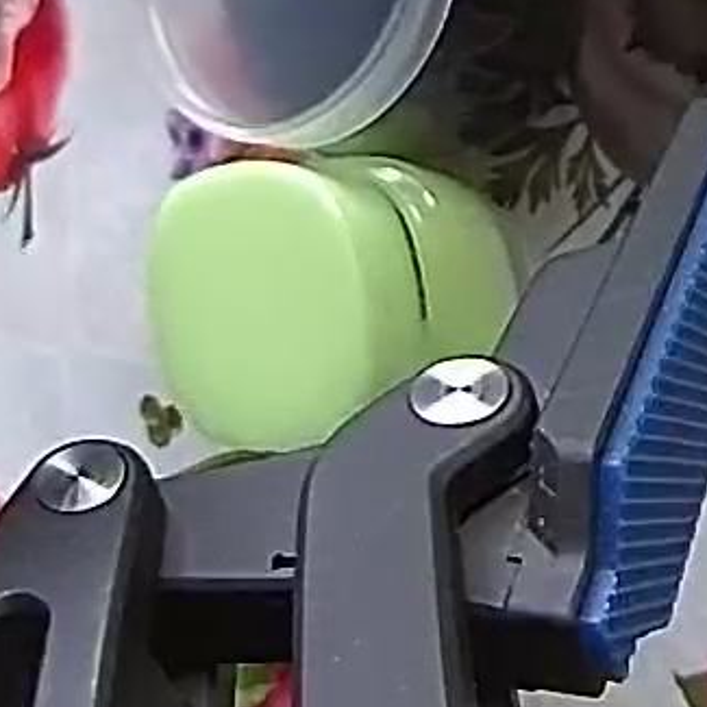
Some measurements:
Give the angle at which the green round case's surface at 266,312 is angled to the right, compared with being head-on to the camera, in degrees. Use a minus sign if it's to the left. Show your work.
Normal (right, down, forward): x=-0.58, y=0.04, z=-0.82
Result: -39
